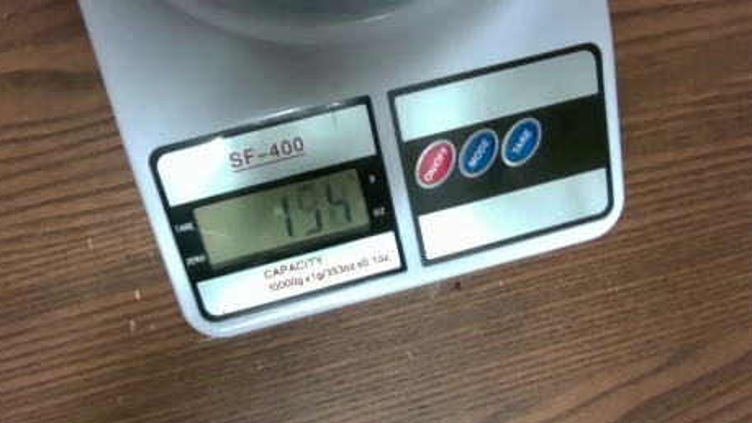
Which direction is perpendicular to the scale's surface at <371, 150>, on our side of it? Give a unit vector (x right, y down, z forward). x=0.16, y=0.12, z=-0.98
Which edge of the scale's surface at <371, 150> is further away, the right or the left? the right edge
